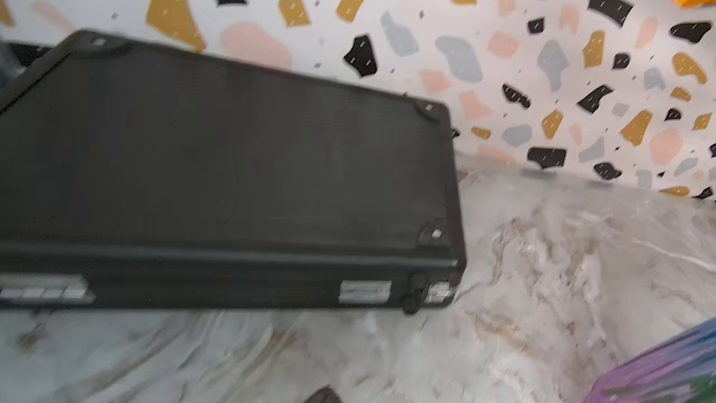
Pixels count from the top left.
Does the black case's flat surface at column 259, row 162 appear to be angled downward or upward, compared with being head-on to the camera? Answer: upward
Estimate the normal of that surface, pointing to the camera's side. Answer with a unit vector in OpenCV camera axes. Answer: [0.04, -0.68, -0.73]
